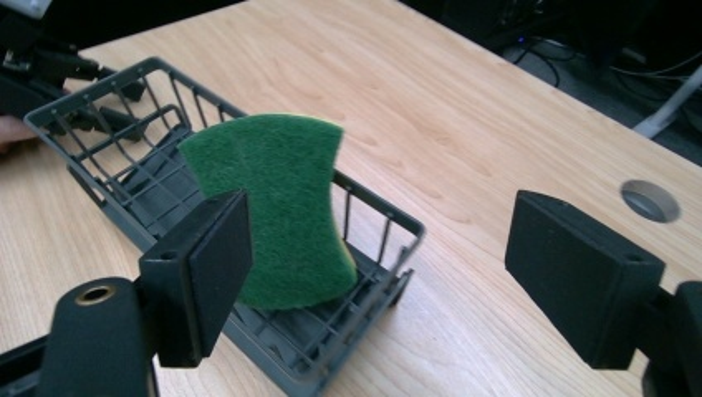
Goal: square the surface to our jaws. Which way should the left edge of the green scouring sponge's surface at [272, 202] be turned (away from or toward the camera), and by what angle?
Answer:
turn it 4° toward the camera
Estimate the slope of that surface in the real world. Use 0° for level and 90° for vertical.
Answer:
56°
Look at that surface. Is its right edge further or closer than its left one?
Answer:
closer
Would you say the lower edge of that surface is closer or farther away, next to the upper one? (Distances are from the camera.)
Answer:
farther away
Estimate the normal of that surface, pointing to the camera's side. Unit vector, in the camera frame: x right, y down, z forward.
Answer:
x=-0.07, y=0.31, z=-0.95
